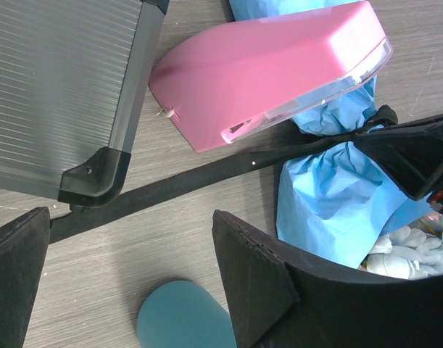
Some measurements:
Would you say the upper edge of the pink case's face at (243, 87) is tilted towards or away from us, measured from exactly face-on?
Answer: towards
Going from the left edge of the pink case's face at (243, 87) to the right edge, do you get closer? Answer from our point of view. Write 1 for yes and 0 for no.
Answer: 1
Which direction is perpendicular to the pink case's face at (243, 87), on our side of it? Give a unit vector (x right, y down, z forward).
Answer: (-0.59, 0.65, -0.47)
